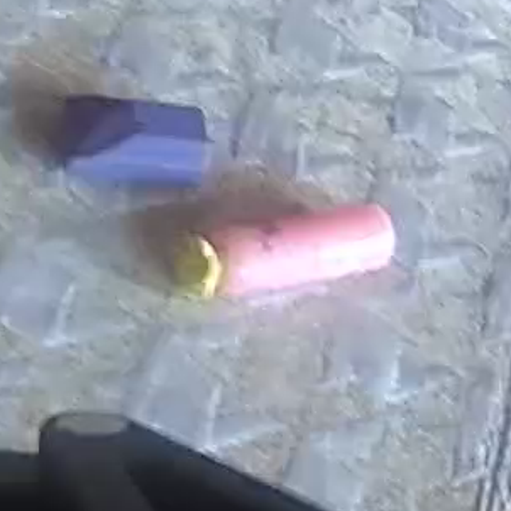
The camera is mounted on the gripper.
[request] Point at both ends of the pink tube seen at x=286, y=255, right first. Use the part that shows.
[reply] x=394, y=233 and x=176, y=275
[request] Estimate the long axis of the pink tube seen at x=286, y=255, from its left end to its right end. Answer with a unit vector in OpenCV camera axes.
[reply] [0.85, -0.13, 0.51]
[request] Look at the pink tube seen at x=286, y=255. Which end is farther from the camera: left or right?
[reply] the right end
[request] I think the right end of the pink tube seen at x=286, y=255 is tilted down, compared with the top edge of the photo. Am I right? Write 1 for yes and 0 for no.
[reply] 0
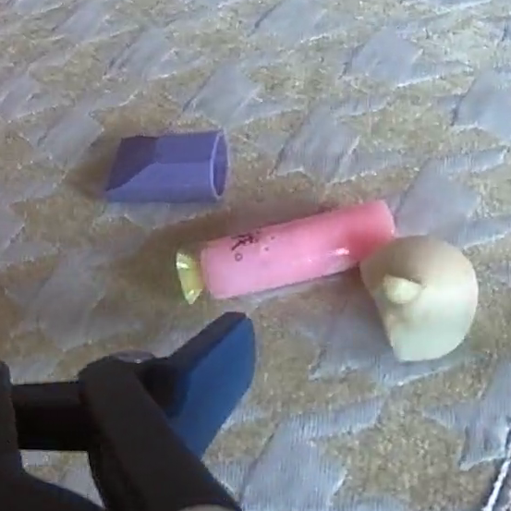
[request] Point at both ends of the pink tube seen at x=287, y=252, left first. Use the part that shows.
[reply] x=181, y=283 and x=394, y=220
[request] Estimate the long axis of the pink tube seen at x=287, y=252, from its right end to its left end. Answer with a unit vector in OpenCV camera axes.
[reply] [-0.96, 0.28, 0.06]
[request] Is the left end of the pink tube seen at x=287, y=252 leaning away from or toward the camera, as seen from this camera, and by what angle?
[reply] away from the camera by 1°
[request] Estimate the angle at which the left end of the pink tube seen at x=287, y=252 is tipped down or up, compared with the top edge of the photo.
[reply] down by 16°
